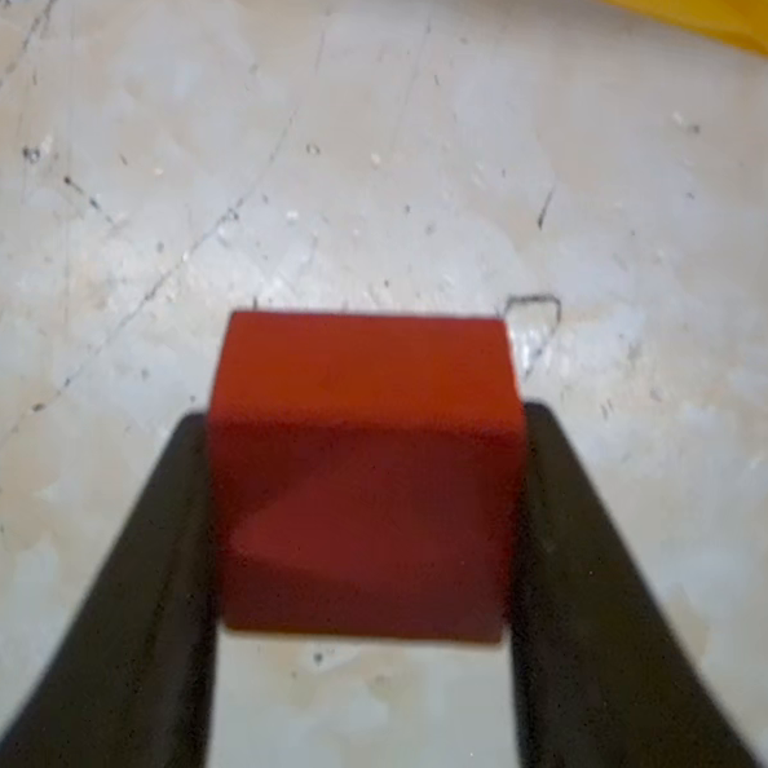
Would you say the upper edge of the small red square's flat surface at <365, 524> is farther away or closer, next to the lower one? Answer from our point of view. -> closer
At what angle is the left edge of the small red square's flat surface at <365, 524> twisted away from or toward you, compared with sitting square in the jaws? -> away from me by 3 deg
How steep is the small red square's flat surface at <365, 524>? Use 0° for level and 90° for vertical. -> 13 deg
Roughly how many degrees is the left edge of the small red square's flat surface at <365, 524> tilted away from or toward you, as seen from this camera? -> away from me by 3 deg
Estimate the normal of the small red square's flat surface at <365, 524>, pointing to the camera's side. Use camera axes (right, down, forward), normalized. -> (-0.01, 0.67, -0.74)
